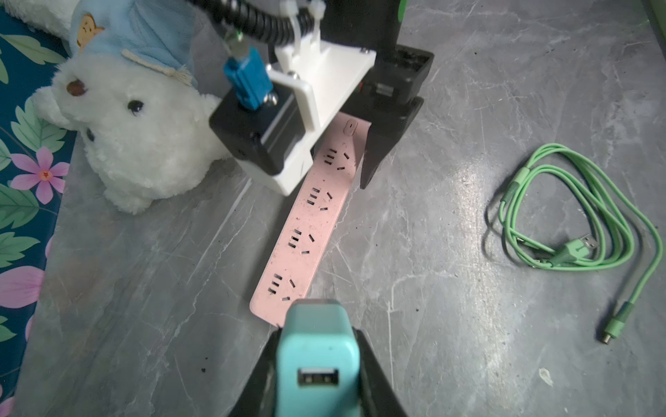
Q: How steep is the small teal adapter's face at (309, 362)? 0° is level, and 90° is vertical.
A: 15°.
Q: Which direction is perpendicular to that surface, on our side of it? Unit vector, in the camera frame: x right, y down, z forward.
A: [0.08, -0.03, -1.00]
